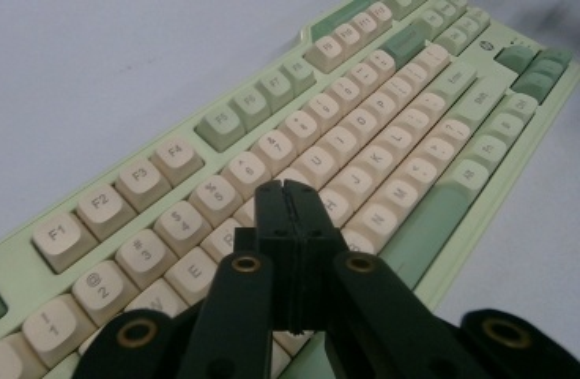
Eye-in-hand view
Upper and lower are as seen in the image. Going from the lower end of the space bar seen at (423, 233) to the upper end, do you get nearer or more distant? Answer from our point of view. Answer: More distant.
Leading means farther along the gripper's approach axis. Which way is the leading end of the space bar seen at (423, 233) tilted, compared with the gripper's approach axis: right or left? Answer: Right.
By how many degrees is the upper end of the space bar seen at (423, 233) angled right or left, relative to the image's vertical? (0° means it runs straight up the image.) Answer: Right by 36°.
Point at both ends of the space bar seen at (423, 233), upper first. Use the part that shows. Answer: (454, 189) and (392, 275)
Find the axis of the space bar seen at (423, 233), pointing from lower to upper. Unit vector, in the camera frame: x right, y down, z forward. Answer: [0.63, -0.58, 0.52]
